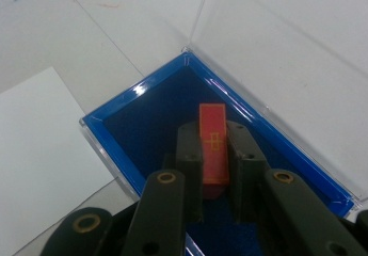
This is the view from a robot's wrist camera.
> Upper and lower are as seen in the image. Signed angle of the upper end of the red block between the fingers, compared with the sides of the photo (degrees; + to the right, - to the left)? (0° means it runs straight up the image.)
-3
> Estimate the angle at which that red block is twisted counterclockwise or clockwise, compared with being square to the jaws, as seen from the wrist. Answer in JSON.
{"direction": "CCW", "degrees": 1}
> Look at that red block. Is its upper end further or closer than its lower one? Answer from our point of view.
Further.
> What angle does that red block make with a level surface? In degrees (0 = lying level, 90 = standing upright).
1 degree.
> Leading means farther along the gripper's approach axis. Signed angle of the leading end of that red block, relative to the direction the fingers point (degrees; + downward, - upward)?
-46
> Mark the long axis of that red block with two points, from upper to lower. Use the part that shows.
(211,103) and (217,198)
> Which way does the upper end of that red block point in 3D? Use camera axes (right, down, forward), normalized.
(0.00, -0.90, 0.43)
